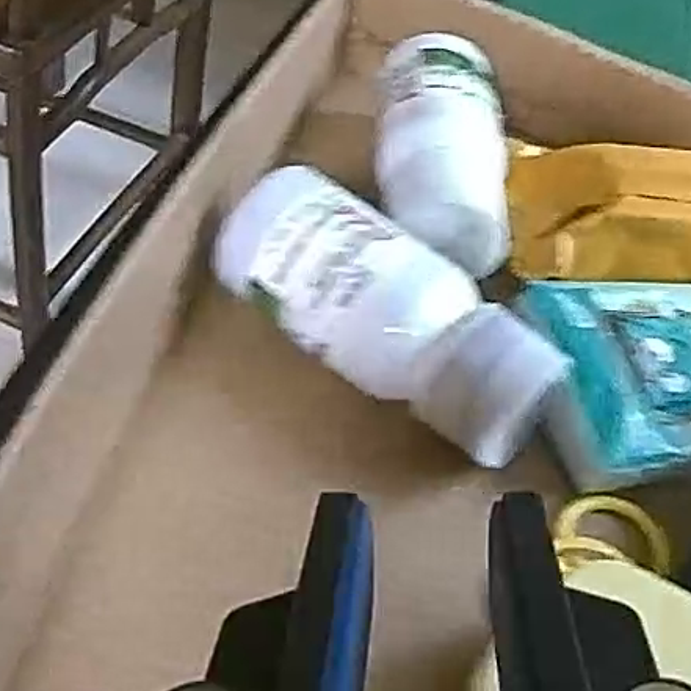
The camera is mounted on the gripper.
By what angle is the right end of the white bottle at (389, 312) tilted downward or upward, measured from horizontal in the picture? down by 36°
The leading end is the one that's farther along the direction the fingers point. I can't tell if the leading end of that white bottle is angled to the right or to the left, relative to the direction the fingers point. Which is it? left
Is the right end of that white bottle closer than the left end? yes
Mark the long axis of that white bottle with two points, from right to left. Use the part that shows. (540, 422) and (239, 200)
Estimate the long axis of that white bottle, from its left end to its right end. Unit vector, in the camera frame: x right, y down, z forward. (0.77, 0.58, -0.26)
